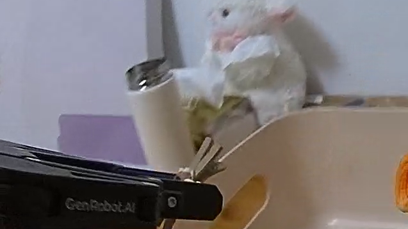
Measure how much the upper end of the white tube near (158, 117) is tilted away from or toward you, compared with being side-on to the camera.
Toward by 19 degrees.
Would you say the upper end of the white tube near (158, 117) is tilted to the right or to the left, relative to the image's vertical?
Left.
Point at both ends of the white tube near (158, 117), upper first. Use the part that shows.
(145, 62) and (175, 172)
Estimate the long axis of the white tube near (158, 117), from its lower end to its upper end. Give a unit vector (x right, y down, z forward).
x=-0.24, y=-0.91, z=-0.35
